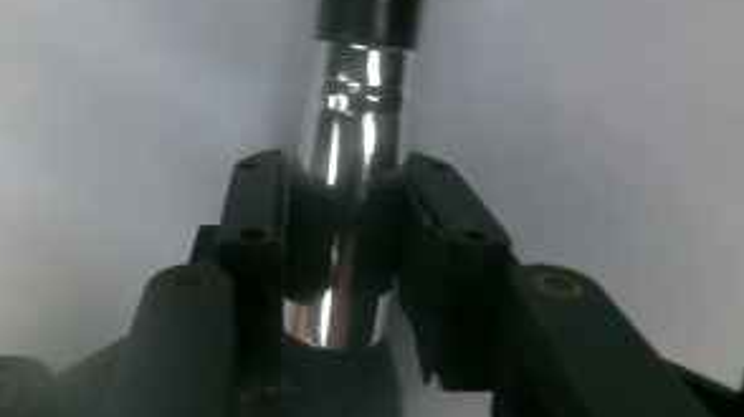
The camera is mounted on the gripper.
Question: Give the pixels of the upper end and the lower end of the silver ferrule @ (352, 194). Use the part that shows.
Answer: (355, 44) and (349, 348)

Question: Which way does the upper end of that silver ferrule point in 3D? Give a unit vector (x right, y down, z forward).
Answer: (0.03, -0.94, -0.34)

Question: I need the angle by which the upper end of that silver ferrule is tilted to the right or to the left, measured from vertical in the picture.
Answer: 1° right

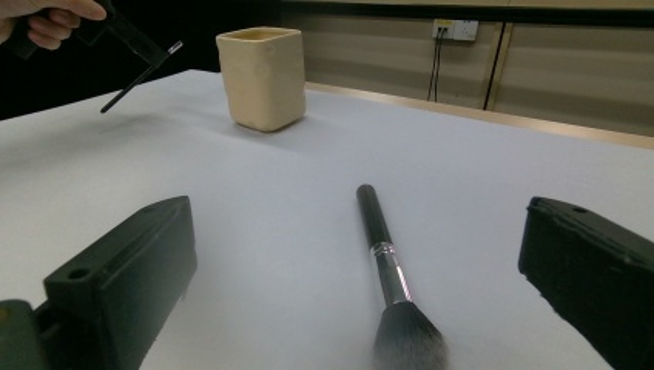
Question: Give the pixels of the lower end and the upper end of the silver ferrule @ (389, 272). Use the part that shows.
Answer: (399, 304) and (379, 243)

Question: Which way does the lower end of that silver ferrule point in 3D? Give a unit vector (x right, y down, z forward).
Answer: (0.09, 0.52, -0.85)

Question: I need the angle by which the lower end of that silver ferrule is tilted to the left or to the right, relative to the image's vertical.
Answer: 18° right

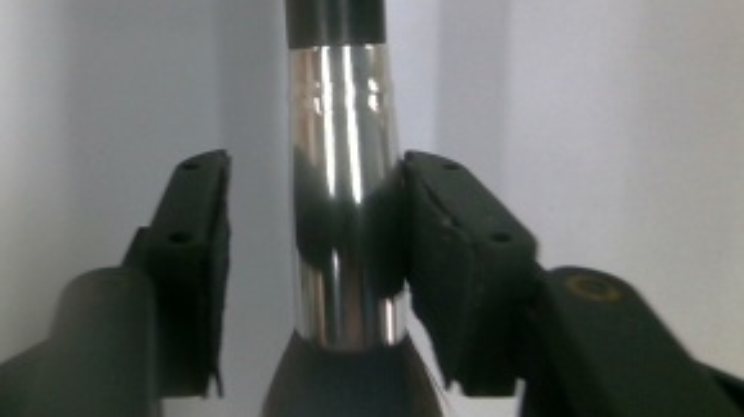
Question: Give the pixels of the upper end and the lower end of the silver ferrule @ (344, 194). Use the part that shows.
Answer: (336, 46) and (352, 348)

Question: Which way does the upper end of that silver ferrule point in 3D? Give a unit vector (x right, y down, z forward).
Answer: (-0.04, -0.99, -0.14)

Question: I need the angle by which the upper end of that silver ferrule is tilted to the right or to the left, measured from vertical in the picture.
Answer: 3° left

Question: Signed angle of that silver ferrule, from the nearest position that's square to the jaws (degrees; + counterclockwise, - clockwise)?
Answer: 4

